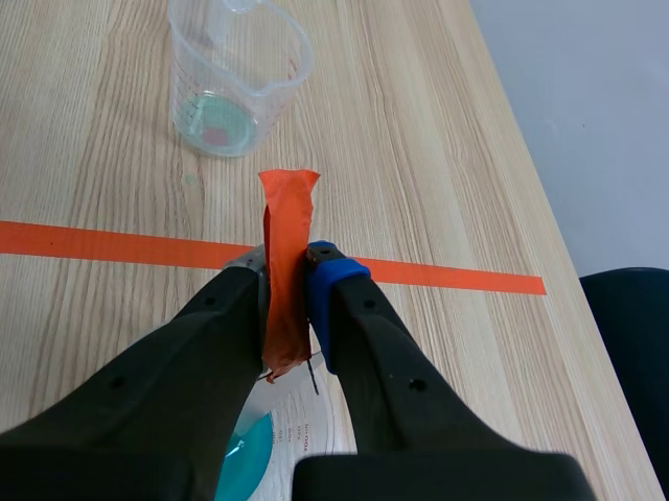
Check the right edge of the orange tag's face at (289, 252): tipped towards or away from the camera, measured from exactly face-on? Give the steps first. Normal (right, down, forward): x=0.77, y=0.09, z=-0.63
Result: Away
